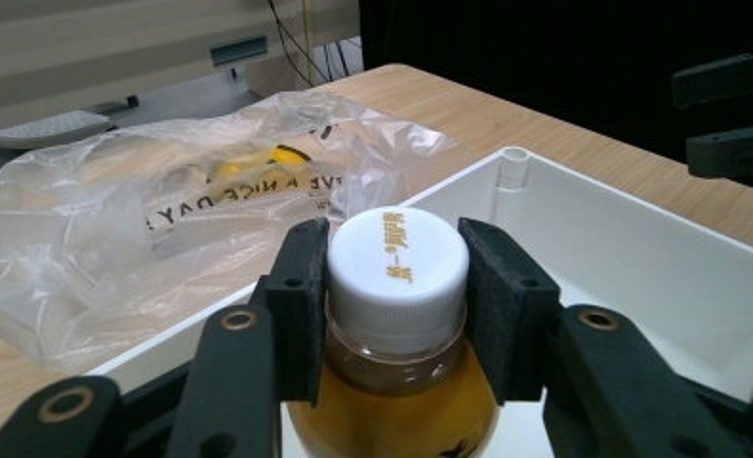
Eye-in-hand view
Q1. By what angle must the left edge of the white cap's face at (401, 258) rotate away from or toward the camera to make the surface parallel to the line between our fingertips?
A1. 0°

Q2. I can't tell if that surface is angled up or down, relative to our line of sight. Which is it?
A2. Up

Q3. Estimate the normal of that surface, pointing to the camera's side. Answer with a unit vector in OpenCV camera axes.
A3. (0.05, -0.78, -0.62)

